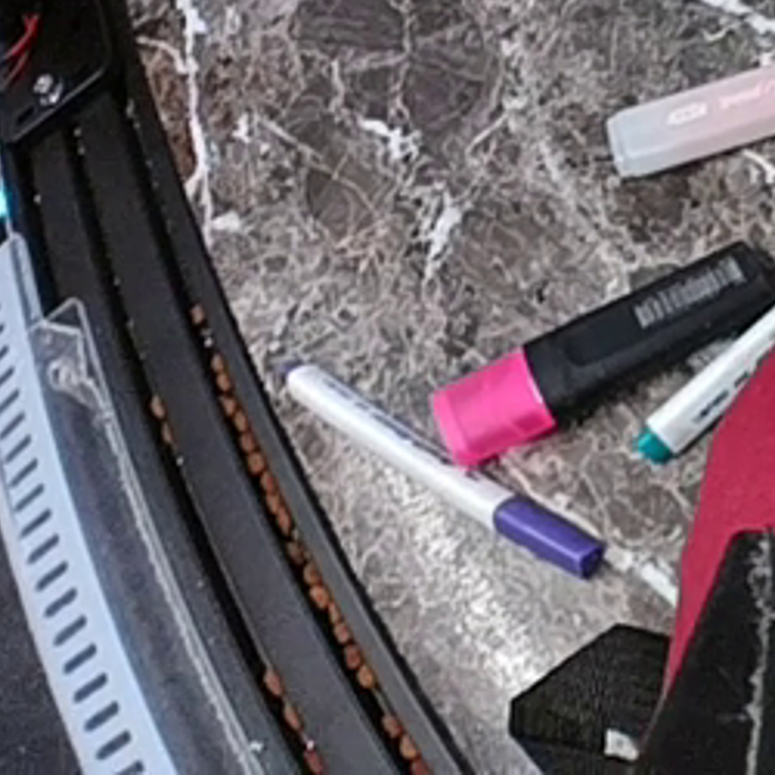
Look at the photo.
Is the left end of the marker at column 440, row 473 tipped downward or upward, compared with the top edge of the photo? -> upward
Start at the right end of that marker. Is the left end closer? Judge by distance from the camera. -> nope
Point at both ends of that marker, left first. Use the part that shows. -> column 288, row 371 and column 597, row 567
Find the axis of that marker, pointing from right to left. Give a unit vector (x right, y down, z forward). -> (-0.70, -0.43, 0.57)
